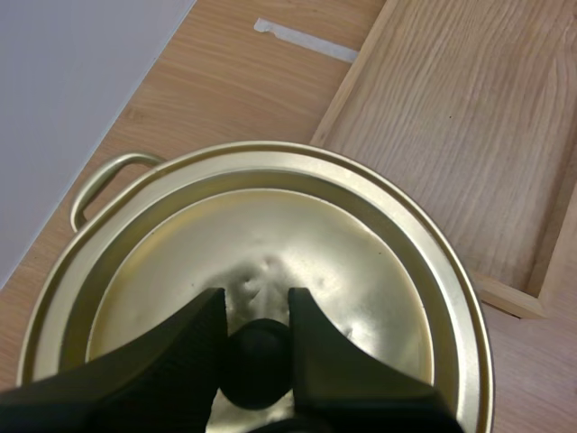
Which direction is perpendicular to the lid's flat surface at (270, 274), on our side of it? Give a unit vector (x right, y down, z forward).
[-0.04, -0.16, -0.99]
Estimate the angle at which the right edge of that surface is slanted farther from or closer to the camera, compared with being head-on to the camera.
Closer to the camera by 5 degrees
